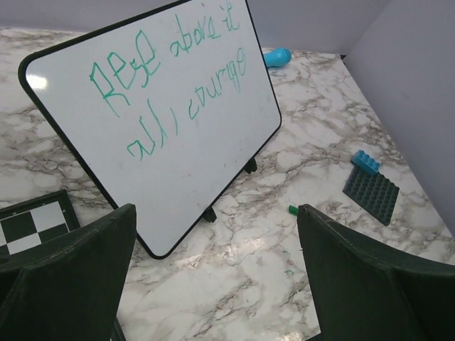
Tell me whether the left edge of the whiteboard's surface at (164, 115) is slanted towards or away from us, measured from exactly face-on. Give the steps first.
Normal (right, down, forward): x=0.75, y=0.05, z=-0.66
Result: Towards us.
